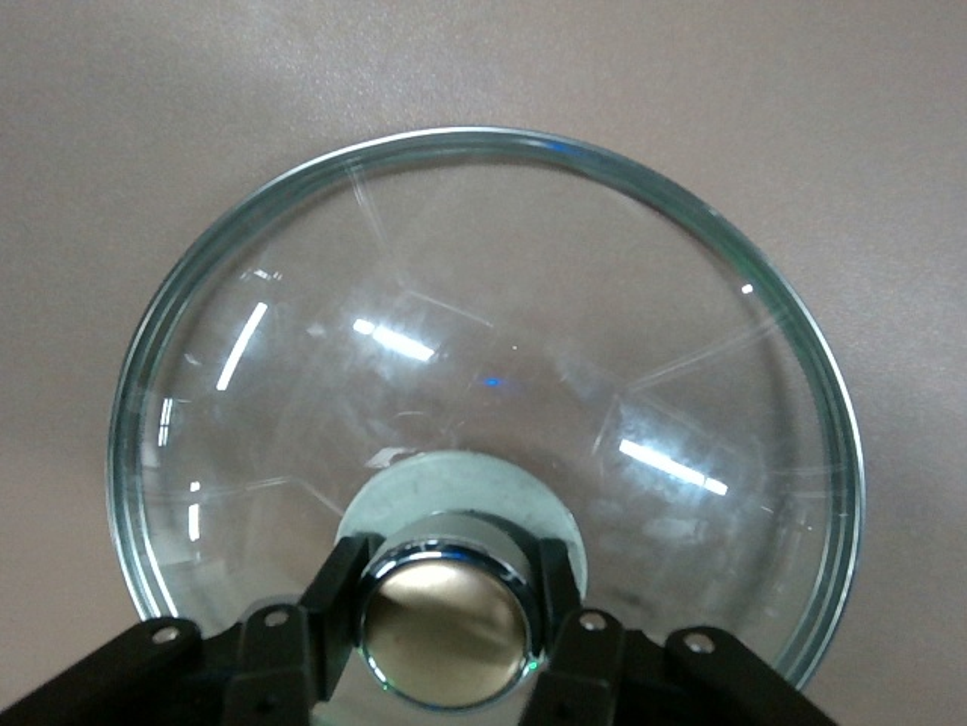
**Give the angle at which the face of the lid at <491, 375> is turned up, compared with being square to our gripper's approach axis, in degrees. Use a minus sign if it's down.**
-7

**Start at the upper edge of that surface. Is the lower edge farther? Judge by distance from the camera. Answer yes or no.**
yes

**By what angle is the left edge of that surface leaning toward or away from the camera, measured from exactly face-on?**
away from the camera by 4 degrees

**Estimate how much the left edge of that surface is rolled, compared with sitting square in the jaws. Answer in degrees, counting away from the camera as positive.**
4

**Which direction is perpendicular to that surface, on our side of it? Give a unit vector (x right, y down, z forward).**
[-0.08, 0.20, -0.98]

